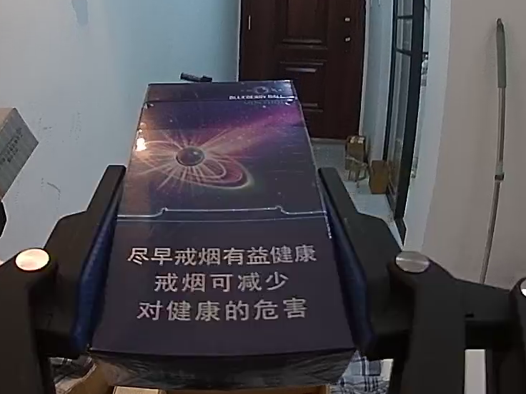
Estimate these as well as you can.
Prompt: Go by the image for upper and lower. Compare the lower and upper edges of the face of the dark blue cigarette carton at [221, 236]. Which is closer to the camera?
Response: The lower edge.

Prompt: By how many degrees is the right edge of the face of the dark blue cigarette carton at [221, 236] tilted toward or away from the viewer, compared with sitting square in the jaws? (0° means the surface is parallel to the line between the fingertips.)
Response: Toward the viewer by 2 degrees.

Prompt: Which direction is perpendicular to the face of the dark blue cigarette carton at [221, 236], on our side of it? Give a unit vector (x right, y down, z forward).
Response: (0.04, -0.72, -0.69)

